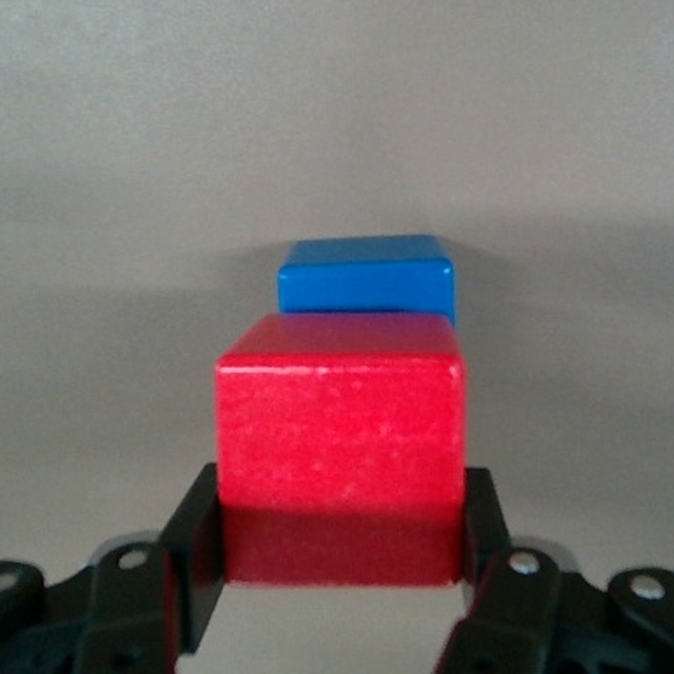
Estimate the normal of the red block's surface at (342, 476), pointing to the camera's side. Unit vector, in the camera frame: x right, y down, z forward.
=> (-0.10, 0.18, -0.98)
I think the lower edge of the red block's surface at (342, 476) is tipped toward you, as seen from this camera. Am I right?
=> No.
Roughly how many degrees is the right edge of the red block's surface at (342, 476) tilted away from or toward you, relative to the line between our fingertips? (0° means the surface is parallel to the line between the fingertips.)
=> 1 degree toward me.
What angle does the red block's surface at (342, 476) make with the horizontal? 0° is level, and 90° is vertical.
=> 8 degrees.
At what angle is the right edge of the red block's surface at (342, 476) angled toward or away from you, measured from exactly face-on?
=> 6 degrees toward me.
